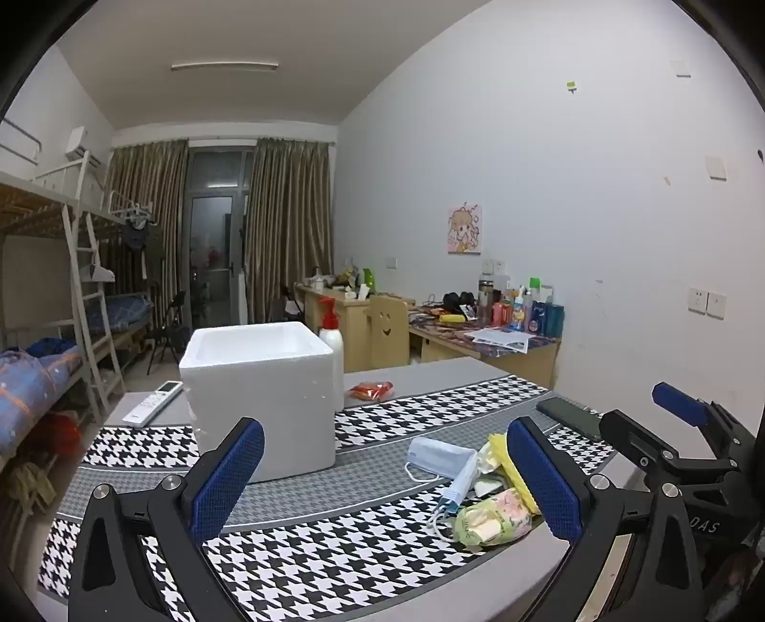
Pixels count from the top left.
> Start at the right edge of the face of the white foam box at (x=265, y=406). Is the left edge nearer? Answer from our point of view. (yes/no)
yes
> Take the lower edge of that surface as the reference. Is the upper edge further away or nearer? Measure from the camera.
nearer
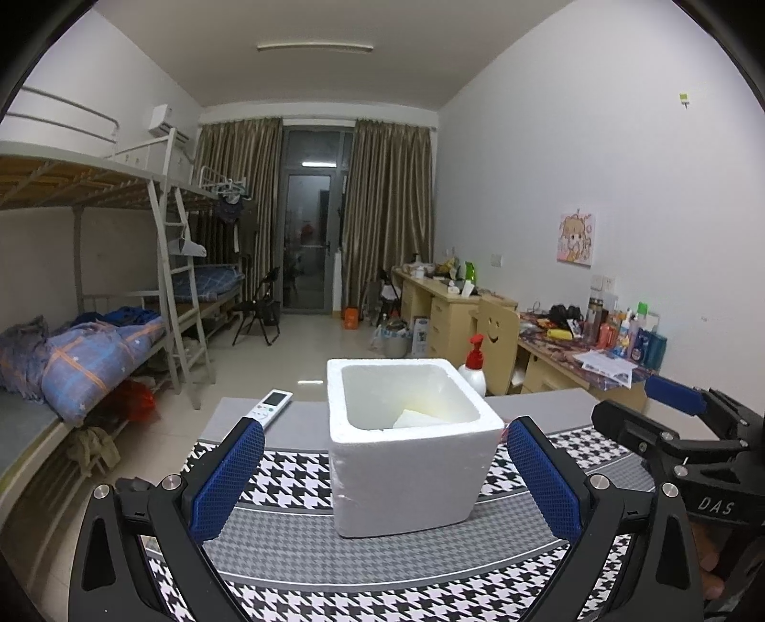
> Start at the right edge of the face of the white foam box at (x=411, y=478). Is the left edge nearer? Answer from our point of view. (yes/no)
yes
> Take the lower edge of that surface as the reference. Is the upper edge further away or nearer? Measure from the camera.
nearer
